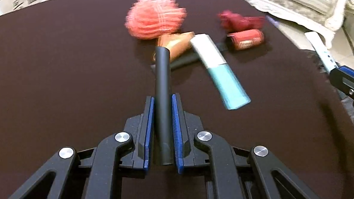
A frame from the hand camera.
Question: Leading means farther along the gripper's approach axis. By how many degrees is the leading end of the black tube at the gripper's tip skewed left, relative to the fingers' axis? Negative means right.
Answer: 0

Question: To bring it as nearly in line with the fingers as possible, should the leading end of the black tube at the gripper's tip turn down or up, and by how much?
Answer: Turn it 31° down.

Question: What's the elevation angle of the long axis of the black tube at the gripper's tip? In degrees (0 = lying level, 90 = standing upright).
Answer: 3°.

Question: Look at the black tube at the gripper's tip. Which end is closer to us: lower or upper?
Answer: The lower end.

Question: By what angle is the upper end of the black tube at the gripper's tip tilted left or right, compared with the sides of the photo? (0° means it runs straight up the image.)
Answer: 1° left.

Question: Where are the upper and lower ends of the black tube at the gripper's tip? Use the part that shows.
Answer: (162, 46) and (164, 164)

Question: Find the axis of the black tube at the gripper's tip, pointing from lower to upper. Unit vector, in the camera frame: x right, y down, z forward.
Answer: [-0.05, -0.86, 0.50]

